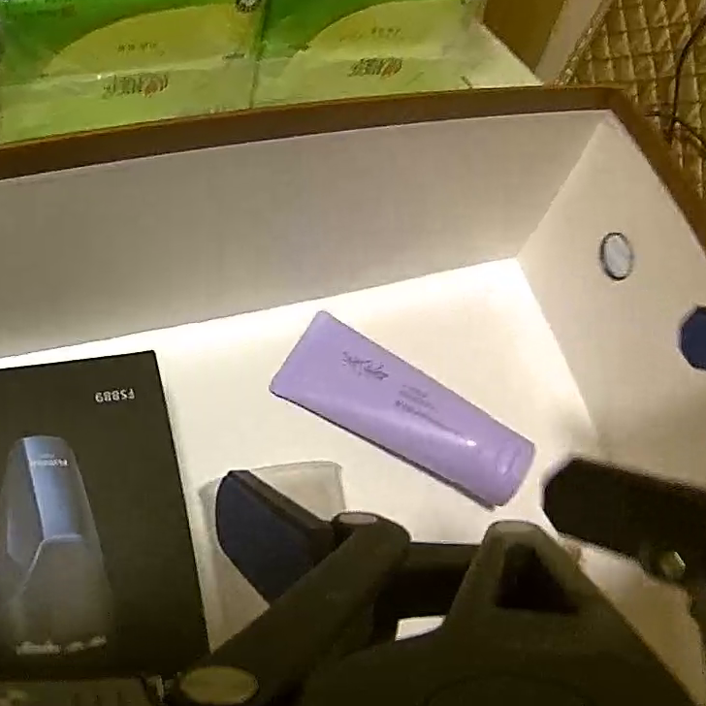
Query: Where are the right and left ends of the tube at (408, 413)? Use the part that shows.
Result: (520, 485) and (292, 343)
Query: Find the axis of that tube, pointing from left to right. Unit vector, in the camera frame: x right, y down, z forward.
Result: x=0.85, y=0.48, z=-0.20
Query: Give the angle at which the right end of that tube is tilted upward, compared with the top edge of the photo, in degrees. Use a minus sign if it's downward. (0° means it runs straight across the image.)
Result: -32
